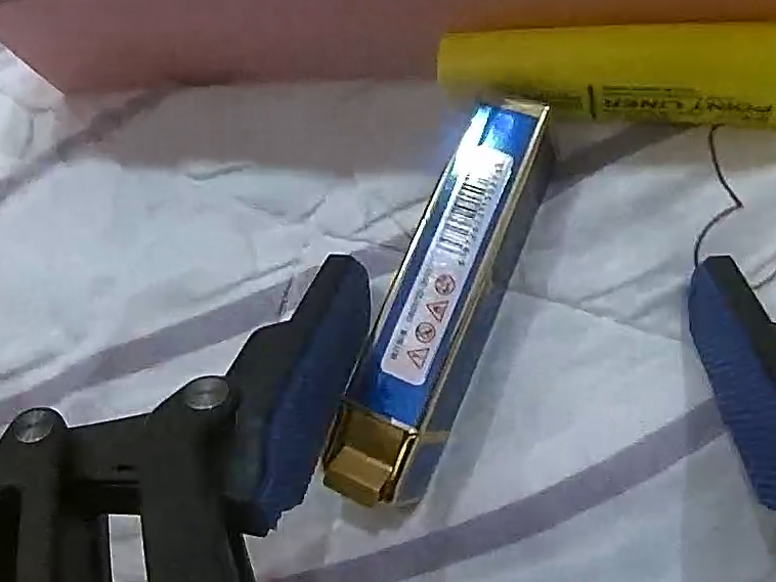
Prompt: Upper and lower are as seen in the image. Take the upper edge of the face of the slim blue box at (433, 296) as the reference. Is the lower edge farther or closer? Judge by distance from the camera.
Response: Closer

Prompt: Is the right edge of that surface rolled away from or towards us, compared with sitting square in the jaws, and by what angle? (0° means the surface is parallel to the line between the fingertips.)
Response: Towards us by 2°

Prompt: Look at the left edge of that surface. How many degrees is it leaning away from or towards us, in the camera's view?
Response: Away from us by 10°

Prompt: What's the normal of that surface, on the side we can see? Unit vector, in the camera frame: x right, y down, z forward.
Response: x=-0.23, y=-0.20, z=-0.95

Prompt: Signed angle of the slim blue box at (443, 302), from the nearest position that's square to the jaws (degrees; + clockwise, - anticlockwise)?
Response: 26

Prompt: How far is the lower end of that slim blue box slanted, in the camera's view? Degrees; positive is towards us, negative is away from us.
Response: 7

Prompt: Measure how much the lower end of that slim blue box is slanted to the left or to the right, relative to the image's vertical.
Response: To the left by 22°

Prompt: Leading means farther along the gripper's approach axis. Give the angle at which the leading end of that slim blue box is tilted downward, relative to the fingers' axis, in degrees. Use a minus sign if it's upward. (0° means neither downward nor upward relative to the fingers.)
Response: -49

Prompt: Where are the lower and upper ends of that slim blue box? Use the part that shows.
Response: (361, 503) and (528, 98)

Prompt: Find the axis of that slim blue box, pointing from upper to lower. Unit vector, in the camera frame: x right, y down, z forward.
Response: x=-0.40, y=0.91, z=-0.09

